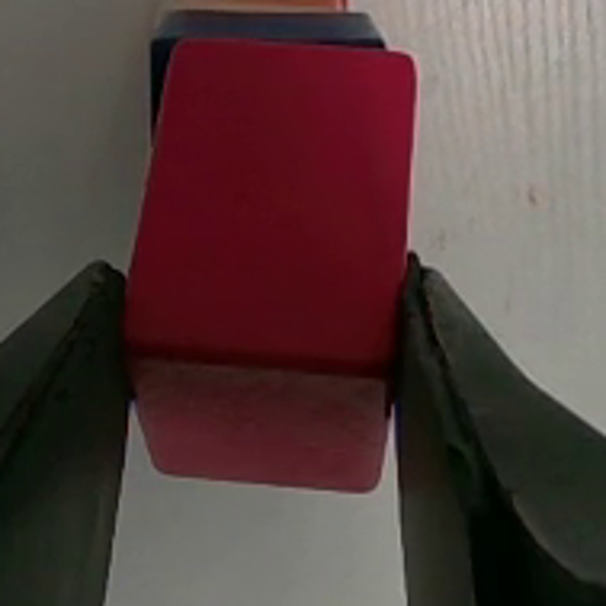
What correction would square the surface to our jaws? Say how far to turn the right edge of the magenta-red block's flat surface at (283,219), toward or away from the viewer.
Turn it 2 degrees toward the viewer.
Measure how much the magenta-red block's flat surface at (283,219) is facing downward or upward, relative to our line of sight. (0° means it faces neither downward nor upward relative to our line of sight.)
25 degrees upward.
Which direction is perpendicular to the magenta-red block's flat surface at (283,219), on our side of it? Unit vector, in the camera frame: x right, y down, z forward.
(0.02, -0.36, -0.93)
